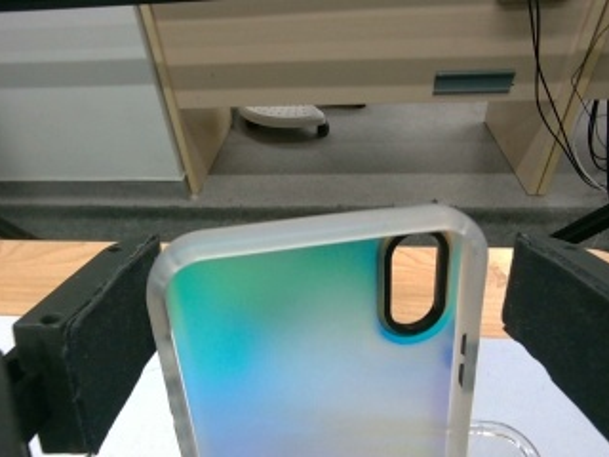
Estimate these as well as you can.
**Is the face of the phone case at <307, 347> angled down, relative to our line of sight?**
Yes.

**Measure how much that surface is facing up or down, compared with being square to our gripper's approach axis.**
Down by 7 degrees.

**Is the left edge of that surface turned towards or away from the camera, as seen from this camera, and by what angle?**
Towards by 8 degrees.

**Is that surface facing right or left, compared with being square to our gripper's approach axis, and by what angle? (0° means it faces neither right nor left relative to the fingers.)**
Right by 5 degrees.

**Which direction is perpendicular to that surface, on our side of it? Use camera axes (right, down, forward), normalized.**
x=0.10, y=0.41, z=-0.91

